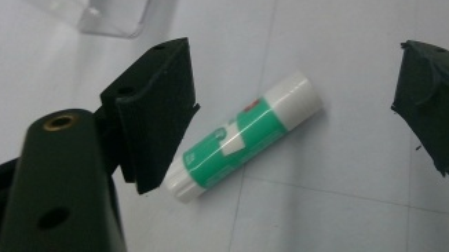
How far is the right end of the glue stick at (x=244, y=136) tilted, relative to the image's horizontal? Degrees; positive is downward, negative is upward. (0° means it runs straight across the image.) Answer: -38
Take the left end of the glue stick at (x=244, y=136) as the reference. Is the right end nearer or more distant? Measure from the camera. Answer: Nearer.
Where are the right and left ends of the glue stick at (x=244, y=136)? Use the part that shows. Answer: (x=311, y=84) and (x=170, y=193)
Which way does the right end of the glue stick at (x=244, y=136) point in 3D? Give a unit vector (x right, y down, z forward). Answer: [0.77, -0.60, -0.21]
